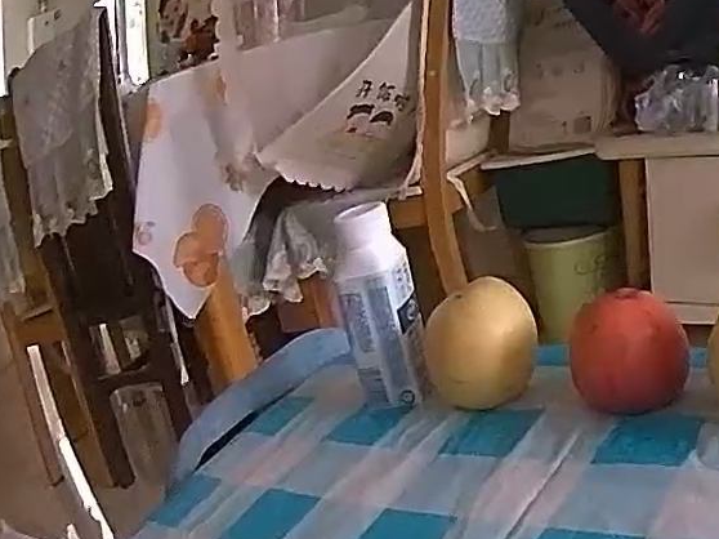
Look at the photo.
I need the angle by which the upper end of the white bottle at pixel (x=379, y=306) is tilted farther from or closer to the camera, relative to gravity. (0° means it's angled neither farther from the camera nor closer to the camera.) Farther by 3°
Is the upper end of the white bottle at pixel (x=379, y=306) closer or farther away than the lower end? Closer
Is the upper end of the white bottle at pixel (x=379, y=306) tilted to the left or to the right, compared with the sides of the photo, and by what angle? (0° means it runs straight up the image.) Left by 12°
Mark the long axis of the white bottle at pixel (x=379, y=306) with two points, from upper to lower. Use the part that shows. (x=361, y=203) and (x=403, y=408)
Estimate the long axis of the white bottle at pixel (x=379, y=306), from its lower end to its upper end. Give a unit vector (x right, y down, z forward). [-0.23, -0.96, -0.18]
